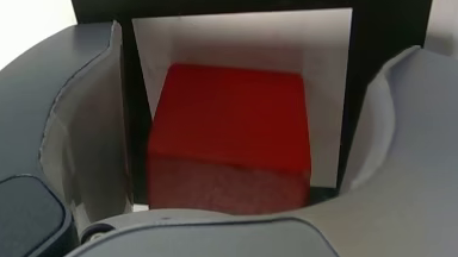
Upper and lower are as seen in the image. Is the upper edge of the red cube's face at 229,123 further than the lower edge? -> Yes.
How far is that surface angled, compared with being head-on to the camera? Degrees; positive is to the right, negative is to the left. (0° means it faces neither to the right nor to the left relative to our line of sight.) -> 4
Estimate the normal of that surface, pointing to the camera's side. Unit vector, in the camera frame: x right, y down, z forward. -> (0.05, -0.71, -0.70)
